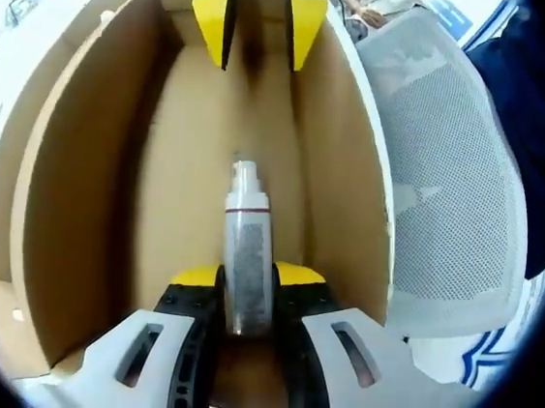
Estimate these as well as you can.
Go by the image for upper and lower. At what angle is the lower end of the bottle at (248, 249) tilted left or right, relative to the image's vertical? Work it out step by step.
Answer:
Ends: lower (250, 336); upper (246, 160)
Result: 1° right.
